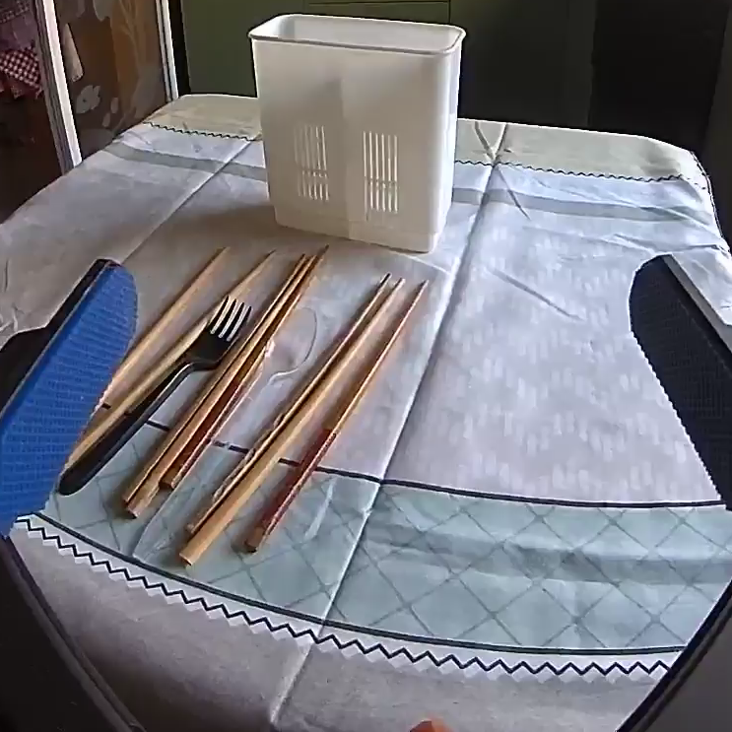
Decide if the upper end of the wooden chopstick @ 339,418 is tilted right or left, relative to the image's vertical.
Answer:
Right.
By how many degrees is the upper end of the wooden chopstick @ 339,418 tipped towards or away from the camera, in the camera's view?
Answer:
35° away from the camera.
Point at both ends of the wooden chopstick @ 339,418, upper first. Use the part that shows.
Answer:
427,281 and 247,550
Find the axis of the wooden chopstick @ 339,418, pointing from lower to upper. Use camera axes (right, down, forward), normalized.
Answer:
[0.42, -0.67, 0.62]
